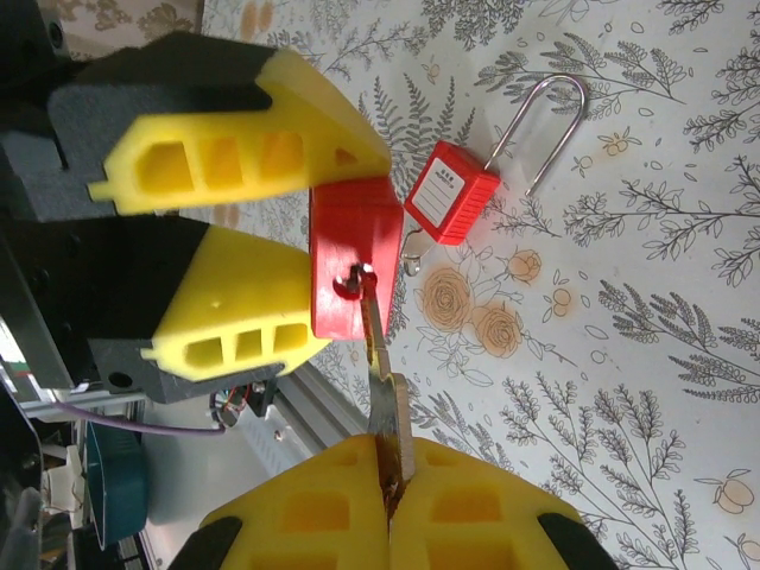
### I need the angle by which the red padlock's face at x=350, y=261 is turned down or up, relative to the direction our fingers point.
down by 11°

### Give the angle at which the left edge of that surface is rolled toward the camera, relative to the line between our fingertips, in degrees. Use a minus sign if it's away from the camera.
6

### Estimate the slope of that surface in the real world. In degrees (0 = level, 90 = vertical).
63°

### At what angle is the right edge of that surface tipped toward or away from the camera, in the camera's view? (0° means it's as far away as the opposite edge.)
away by 4°

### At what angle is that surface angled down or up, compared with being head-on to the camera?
down by 33°

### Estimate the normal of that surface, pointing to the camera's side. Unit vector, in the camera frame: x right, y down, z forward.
(0.11, 0.58, -0.80)

